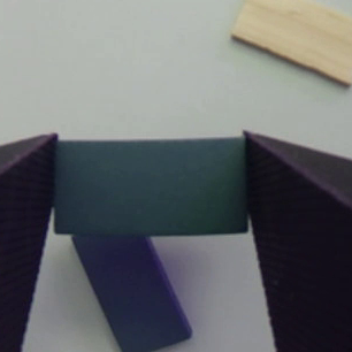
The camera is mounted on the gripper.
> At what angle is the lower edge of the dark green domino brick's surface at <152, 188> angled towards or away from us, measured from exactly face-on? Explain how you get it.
Normal (right, down, forward): x=0.02, y=0.09, z=-1.00
Result: 7 deg away
